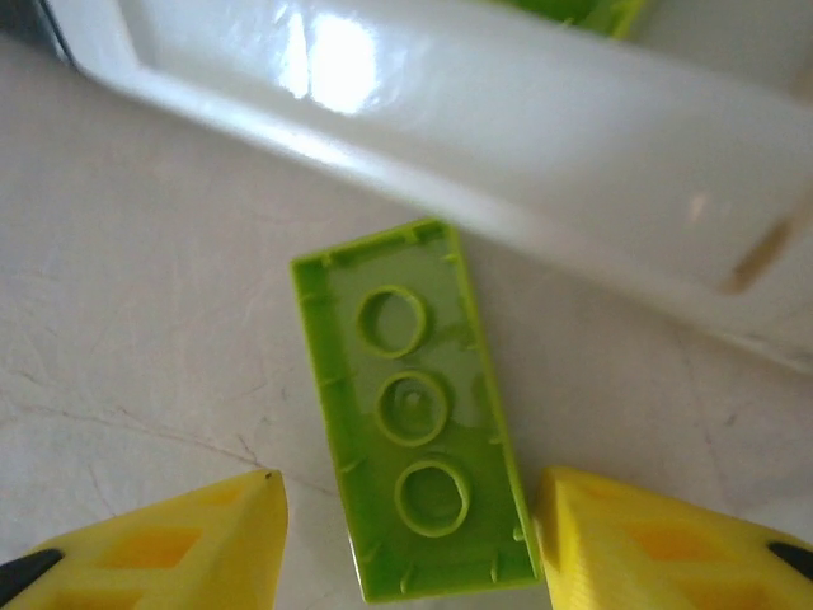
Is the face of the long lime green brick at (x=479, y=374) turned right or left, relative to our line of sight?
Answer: Left.
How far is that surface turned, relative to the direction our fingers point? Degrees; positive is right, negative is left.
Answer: -19
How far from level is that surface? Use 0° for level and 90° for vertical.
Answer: 4°.
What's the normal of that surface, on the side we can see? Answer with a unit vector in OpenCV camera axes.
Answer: [-0.29, -0.04, -0.95]
